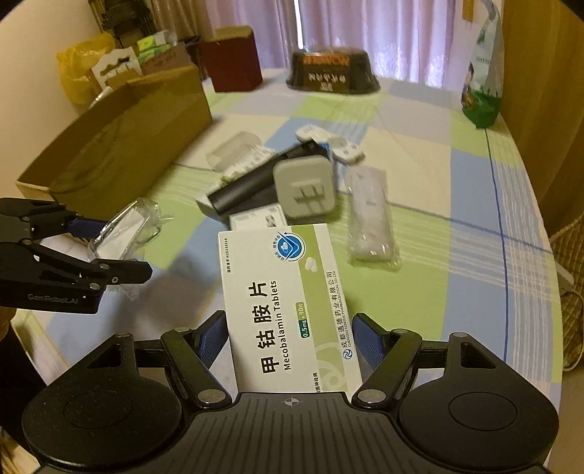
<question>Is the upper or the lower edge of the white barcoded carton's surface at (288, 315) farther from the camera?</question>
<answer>upper</answer>
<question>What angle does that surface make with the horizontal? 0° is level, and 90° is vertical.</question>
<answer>18°</answer>
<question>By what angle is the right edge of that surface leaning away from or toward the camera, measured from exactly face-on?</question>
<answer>away by 6°</answer>
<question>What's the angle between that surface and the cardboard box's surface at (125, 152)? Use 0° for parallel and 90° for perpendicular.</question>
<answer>76°</answer>
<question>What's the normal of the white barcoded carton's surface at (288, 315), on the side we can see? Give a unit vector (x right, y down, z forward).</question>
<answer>[0.11, -0.43, -0.90]</answer>
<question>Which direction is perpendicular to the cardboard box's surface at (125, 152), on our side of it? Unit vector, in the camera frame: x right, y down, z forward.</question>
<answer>[0.94, 0.23, -0.26]</answer>
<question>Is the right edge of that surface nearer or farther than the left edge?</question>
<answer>farther</answer>
